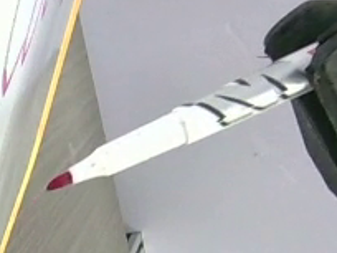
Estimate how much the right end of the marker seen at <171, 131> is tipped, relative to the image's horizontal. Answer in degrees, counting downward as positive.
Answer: -24
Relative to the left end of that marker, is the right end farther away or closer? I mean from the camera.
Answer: farther away
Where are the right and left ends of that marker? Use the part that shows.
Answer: <323, 63> and <46, 187>
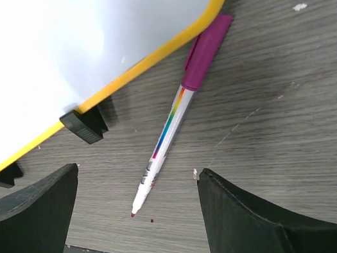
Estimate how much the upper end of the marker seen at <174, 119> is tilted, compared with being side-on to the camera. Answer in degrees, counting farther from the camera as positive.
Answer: -33
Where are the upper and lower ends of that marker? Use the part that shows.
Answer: <220, 12> and <132, 216>
